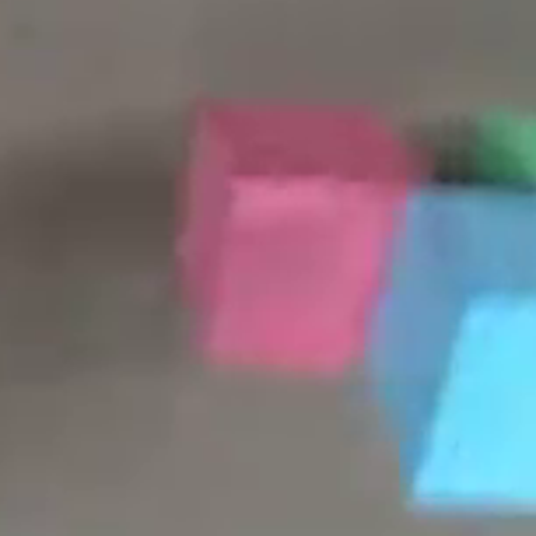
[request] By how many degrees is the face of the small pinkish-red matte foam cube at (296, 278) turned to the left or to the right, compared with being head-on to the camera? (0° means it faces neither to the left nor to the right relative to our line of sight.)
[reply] 16° to the right.
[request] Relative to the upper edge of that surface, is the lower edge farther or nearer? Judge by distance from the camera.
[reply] Farther.
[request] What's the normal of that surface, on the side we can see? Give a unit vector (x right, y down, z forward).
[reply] x=0.22, y=0.46, z=-0.86
